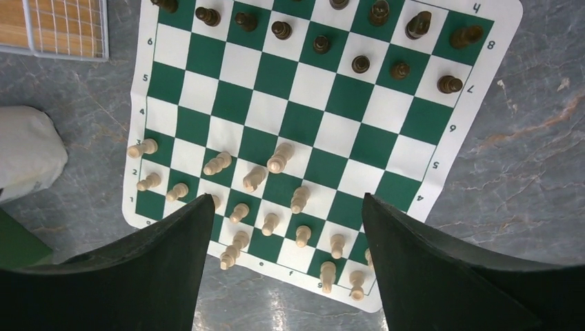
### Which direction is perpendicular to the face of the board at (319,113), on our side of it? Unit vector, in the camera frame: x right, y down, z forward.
x=-0.18, y=0.28, z=-0.94

